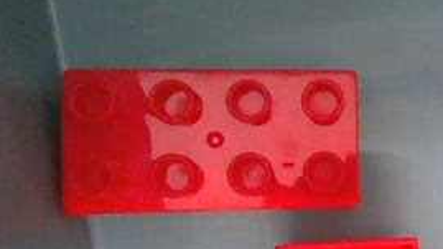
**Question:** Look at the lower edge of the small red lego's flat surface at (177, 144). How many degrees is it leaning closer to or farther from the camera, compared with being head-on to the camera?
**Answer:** 3 degrees closer

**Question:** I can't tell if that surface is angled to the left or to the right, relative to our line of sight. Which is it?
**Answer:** Left

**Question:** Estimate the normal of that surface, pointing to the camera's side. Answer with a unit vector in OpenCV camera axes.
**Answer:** (-0.18, -0.08, -0.98)

